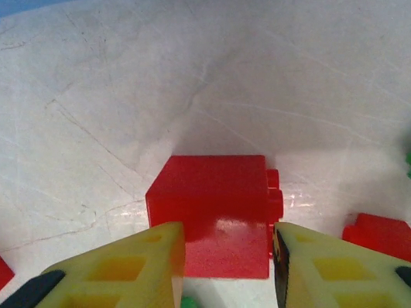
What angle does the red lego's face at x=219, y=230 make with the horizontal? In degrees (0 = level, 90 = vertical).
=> 4°.
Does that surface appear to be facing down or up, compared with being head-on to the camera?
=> Down.
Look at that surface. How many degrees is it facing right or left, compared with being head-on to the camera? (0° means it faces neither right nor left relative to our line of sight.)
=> 6° left.
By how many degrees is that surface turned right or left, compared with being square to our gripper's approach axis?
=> 4° left.
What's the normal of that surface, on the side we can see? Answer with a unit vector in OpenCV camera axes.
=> x=-0.14, y=0.33, z=-0.93
